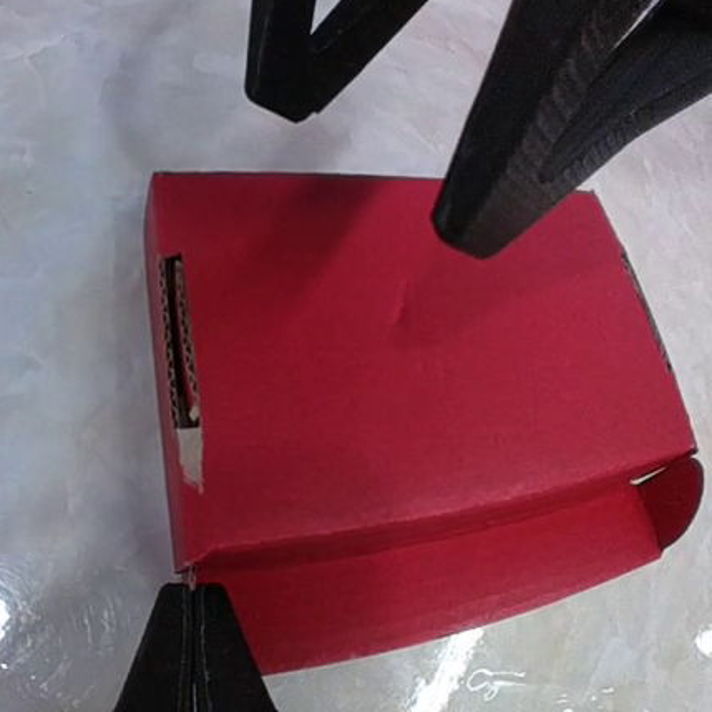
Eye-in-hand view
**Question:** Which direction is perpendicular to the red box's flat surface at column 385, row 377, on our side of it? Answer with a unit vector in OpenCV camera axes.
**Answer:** x=0.32, y=-0.40, z=-0.86

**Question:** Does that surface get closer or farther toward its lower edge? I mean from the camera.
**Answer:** Closer

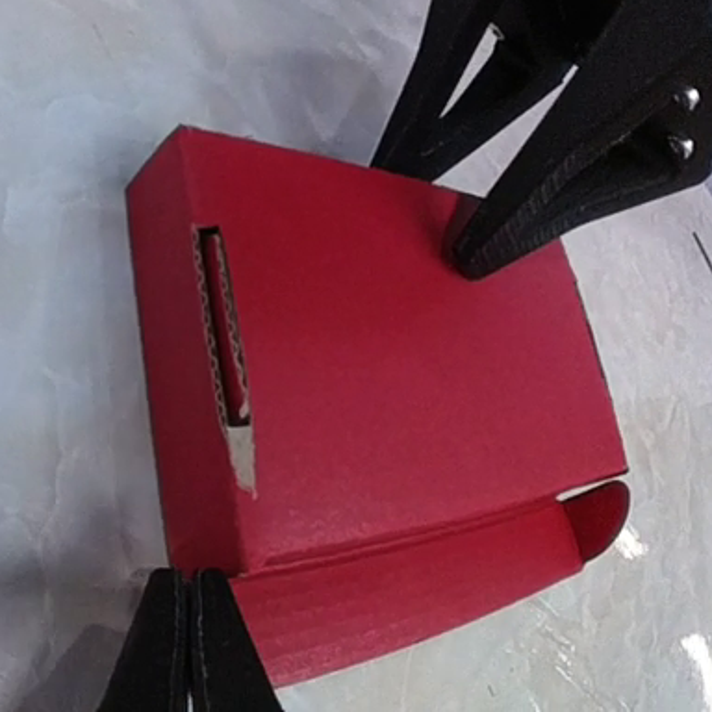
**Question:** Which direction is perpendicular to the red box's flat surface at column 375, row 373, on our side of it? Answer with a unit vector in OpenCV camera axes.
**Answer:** x=0.62, y=-0.31, z=-0.72

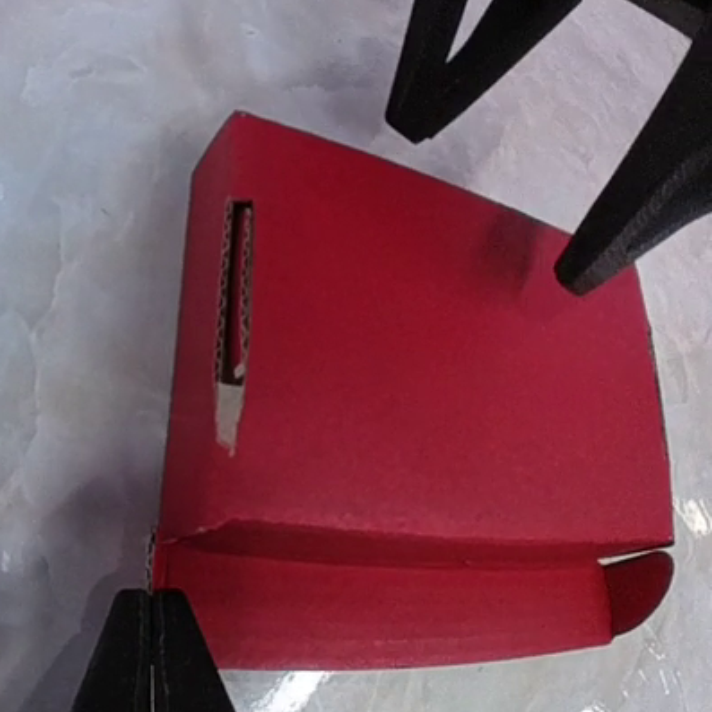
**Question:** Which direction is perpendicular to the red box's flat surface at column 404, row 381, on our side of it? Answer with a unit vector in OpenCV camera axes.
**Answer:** x=0.50, y=-0.32, z=-0.80

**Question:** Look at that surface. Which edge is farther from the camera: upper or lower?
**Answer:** Upper

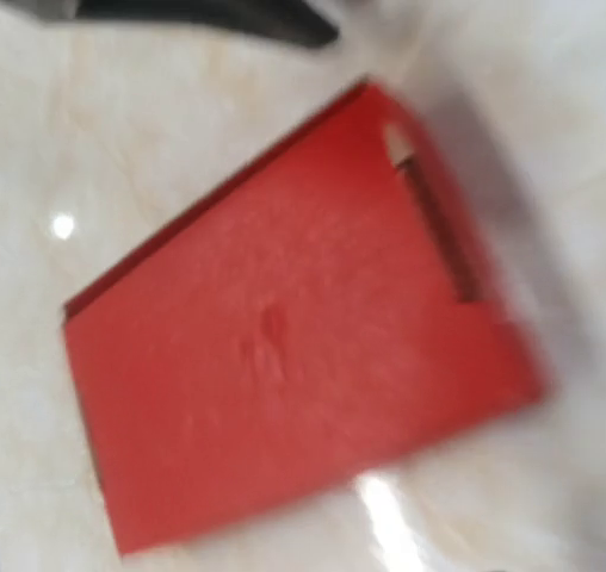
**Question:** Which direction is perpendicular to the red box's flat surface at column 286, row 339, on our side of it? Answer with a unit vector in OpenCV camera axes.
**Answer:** x=-0.52, y=-0.09, z=-0.85

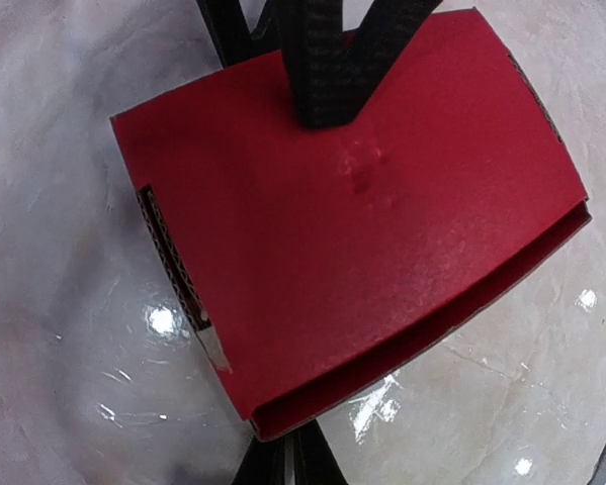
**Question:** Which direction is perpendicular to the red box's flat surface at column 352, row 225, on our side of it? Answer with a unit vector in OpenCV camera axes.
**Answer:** x=0.14, y=-0.13, z=-0.98

